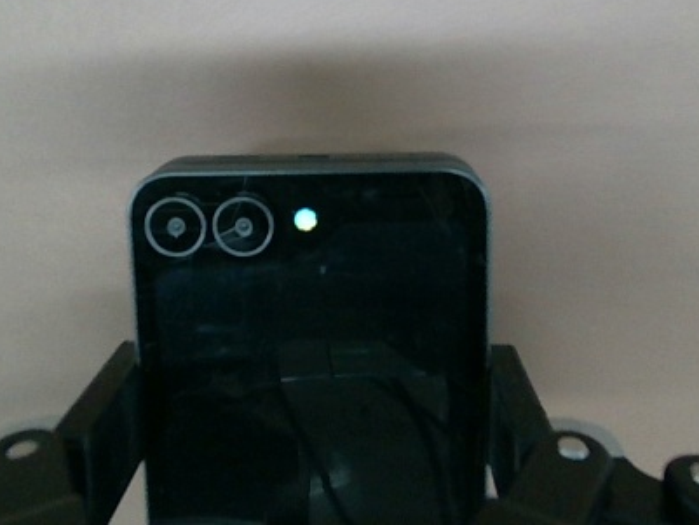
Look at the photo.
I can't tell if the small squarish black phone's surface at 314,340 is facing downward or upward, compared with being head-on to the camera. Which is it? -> downward
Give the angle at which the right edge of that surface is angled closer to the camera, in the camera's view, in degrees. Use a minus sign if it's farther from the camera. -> 3
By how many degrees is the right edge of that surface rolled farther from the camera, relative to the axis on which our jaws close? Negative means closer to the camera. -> 1
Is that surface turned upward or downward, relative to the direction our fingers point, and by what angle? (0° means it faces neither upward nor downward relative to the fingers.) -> 1° downward
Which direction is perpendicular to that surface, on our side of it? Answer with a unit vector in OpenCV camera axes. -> (0.00, 0.32, -0.95)
